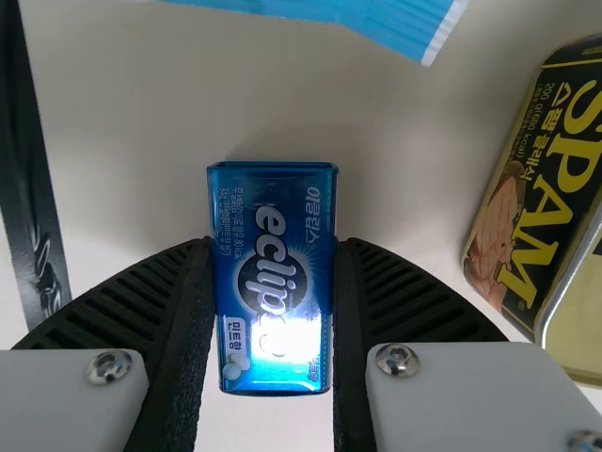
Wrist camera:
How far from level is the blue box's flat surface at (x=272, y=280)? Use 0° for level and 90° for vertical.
8 deg

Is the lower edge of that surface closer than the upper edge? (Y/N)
N

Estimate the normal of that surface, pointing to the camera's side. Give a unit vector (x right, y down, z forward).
(-0.02, 0.23, -0.97)

